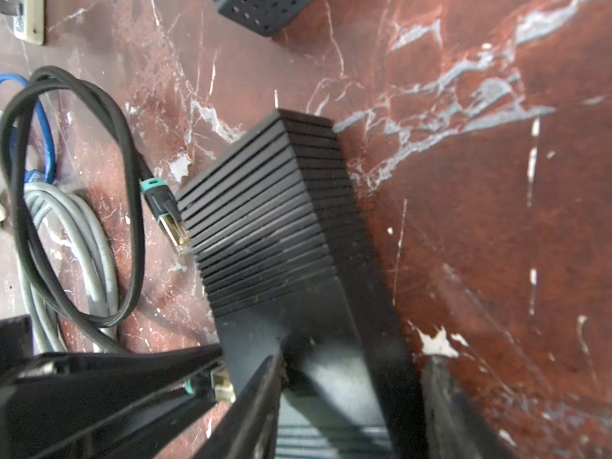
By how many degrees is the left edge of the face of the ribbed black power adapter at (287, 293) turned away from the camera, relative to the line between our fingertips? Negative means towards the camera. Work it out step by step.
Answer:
Normal (right, down, forward): x=-0.63, y=0.15, z=-0.76
Line between the fingertips: x=0.99, y=0.00, z=-0.14
Result: 31
